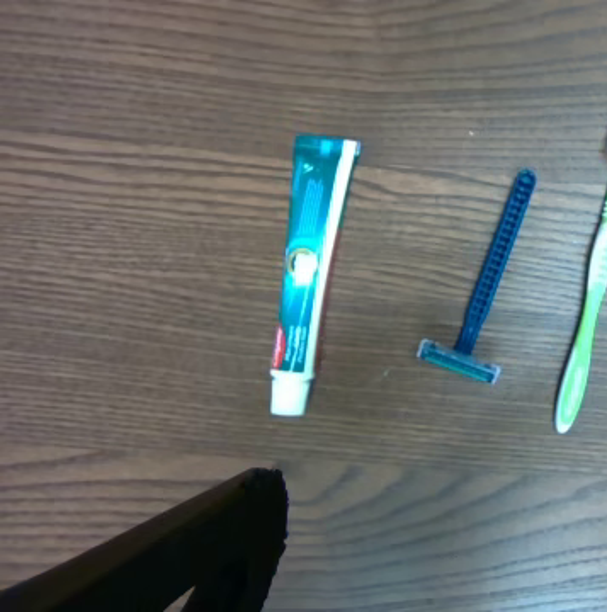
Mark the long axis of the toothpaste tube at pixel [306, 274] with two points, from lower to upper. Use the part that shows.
[286, 414] and [327, 135]
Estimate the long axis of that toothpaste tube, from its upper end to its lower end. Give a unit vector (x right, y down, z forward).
x=-0.13, y=0.99, z=-0.07
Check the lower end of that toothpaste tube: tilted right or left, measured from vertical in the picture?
Left.
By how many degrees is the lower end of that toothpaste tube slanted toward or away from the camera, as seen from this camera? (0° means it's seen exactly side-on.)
7° toward.
